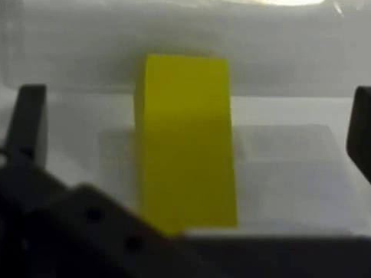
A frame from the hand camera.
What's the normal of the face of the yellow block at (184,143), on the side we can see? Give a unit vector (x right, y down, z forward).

x=0.21, y=-0.32, z=-0.92

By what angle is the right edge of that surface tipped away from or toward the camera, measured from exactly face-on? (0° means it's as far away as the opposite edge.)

13° away.

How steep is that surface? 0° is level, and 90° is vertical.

63°.

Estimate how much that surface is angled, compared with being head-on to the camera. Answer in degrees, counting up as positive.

19

